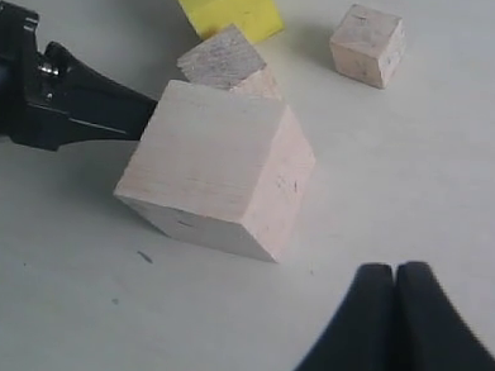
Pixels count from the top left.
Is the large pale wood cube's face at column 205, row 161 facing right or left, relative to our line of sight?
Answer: Left.
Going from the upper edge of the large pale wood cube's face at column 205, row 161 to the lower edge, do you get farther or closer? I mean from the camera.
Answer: Closer.
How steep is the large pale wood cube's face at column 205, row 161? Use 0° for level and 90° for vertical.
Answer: 4°.
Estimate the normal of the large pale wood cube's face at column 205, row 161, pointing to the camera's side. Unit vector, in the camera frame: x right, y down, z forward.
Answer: x=-0.33, y=-0.35, z=-0.88
